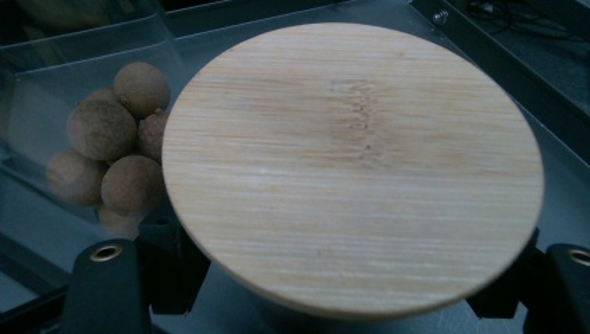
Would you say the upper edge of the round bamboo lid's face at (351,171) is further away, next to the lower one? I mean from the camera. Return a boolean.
true
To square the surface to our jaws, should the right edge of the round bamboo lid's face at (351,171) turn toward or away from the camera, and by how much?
turn it toward the camera by 1 deg
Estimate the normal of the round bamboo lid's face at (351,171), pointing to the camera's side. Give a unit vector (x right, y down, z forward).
x=0.03, y=-0.55, z=-0.83
